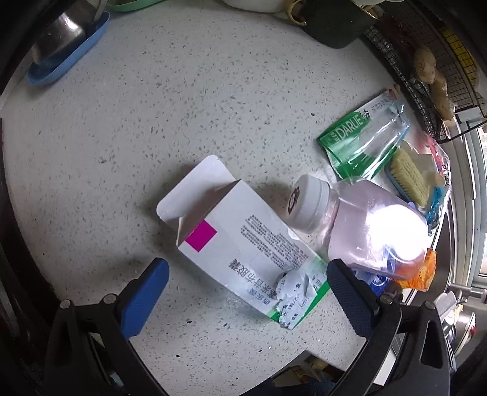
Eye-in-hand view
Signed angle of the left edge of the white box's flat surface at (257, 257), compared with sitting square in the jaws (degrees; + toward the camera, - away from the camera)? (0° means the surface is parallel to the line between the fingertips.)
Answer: 12
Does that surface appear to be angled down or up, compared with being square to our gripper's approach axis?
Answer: Up
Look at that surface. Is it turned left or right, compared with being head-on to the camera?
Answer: Right
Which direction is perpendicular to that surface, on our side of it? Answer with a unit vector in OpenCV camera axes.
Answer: [0.20, -0.06, -0.98]
